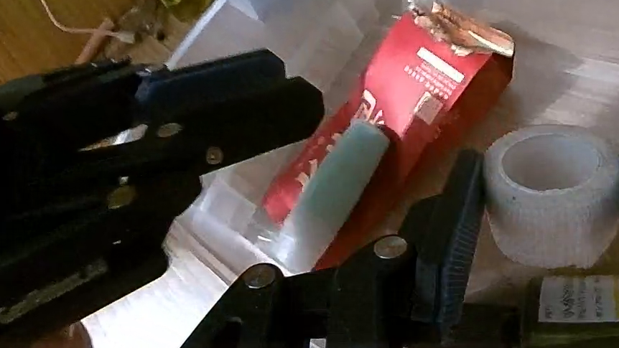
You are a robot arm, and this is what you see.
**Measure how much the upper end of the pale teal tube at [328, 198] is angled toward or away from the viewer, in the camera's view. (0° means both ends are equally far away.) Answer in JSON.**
{"direction": "toward", "degrees": 5}

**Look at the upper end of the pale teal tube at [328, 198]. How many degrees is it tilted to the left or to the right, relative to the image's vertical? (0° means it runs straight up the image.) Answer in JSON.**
{"direction": "right", "degrees": 32}

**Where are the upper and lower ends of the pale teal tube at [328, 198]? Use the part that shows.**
[375, 125] and [283, 271]

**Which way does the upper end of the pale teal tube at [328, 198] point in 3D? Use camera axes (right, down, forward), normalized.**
(0.57, -0.82, -0.06)

